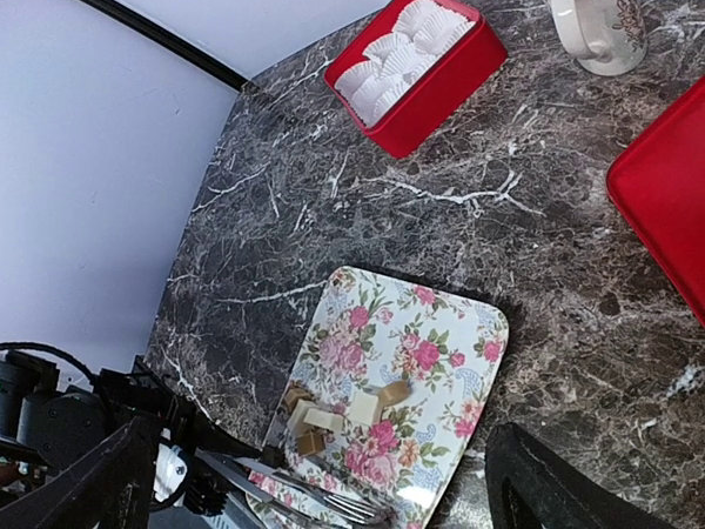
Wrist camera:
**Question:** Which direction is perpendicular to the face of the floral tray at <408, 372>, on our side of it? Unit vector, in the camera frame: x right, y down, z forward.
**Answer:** (-0.66, -0.33, -0.68)

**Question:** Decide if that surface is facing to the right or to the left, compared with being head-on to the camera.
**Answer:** to the left

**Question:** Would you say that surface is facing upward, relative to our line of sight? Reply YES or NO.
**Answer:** YES

